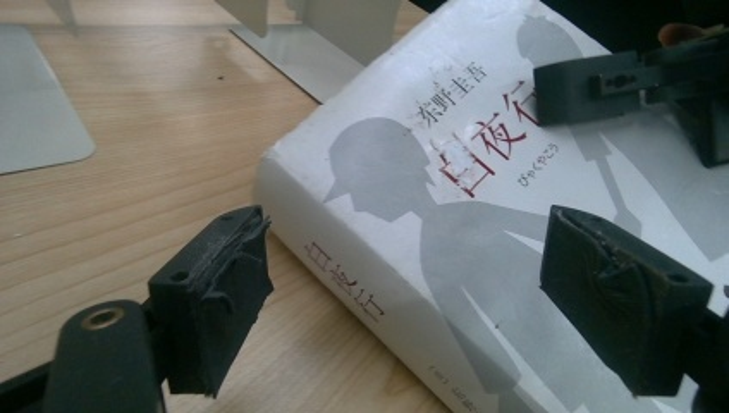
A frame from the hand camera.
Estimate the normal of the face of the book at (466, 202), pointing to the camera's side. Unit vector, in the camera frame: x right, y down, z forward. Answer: (0.07, -0.34, -0.94)
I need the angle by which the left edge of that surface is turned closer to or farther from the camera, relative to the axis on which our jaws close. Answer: closer to the camera by 4 degrees
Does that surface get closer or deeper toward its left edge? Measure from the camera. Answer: closer
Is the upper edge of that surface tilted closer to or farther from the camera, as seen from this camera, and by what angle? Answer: farther from the camera by 21 degrees
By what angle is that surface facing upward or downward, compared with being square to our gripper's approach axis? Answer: upward by 37 degrees
